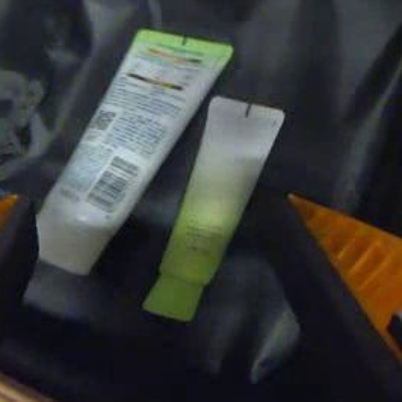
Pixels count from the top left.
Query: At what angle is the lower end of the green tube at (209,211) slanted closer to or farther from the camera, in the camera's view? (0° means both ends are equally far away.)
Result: 4 degrees closer
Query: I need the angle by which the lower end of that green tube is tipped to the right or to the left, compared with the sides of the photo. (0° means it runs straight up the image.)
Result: 20 degrees left
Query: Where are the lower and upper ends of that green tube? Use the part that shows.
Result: (166,317) and (246,102)
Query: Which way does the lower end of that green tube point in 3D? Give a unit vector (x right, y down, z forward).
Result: [-0.29, 0.95, -0.09]
